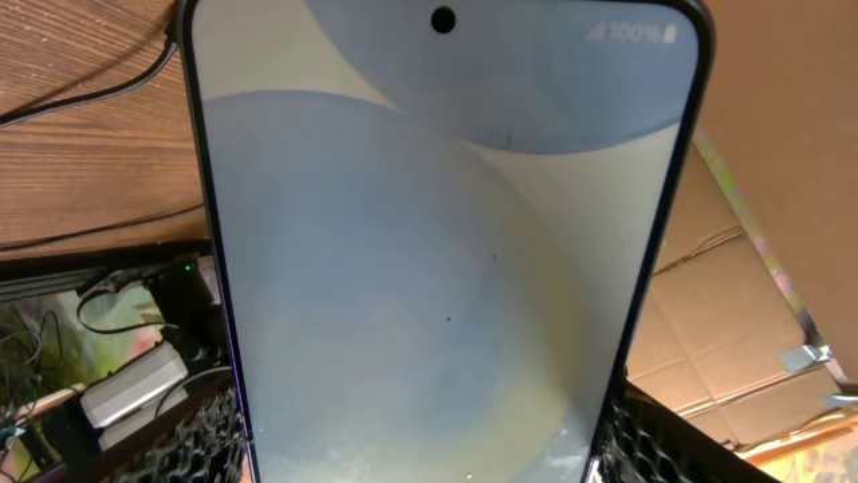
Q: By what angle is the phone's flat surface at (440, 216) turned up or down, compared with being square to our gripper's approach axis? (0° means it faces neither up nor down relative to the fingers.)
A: 4° up
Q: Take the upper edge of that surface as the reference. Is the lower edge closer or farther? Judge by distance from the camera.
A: farther
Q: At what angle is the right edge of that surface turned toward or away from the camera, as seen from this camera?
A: 1° toward
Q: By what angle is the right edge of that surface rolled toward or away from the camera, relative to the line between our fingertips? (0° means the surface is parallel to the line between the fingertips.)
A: 2° toward
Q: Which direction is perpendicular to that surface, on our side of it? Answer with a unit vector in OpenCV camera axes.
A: [-0.03, 0.37, -0.93]
